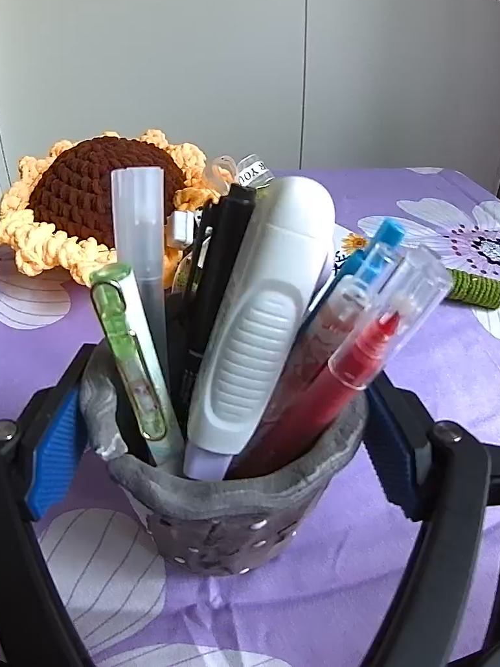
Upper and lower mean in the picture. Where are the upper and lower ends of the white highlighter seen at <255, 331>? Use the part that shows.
<307, 178> and <198, 480>

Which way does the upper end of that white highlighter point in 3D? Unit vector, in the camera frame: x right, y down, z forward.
[0.32, -0.90, -0.30]

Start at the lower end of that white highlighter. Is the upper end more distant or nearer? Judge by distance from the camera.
Nearer.

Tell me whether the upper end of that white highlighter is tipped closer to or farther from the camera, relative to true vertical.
Farther from the camera.

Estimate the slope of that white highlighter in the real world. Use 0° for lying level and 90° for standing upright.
59 degrees.

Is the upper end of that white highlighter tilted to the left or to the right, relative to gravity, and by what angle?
To the right by 18 degrees.

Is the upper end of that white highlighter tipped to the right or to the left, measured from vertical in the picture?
To the right.

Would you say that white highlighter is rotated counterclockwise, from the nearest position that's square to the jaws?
No.

